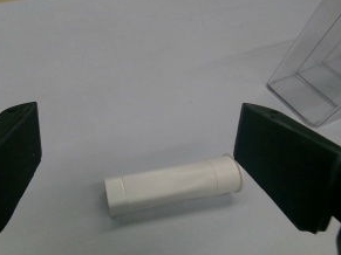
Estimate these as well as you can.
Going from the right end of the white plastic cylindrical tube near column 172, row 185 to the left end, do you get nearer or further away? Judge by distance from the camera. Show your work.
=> Ends: left column 107, row 198; right column 241, row 172
Axis, right to left (right, down, forward): (-0.94, 0.15, -0.31)
Result: nearer
